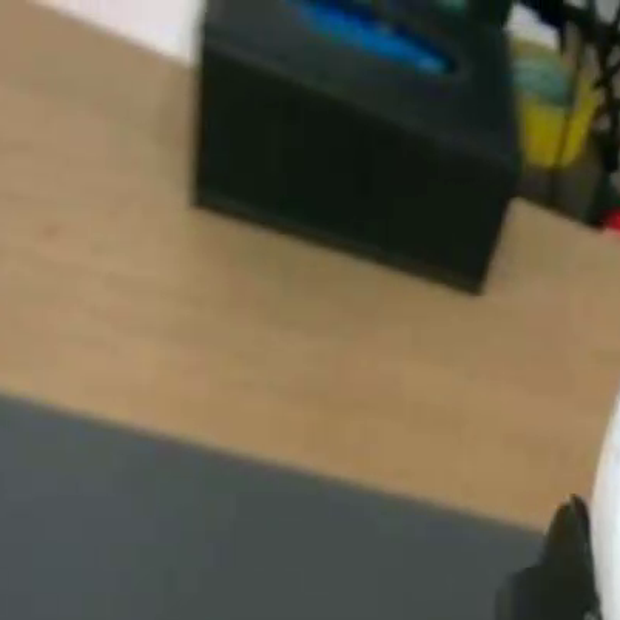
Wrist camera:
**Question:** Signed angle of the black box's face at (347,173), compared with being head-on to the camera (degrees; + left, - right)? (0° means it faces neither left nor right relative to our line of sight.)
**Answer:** 6

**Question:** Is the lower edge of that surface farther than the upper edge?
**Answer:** yes

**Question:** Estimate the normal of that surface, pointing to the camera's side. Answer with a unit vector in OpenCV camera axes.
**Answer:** (-0.10, 0.68, -0.73)

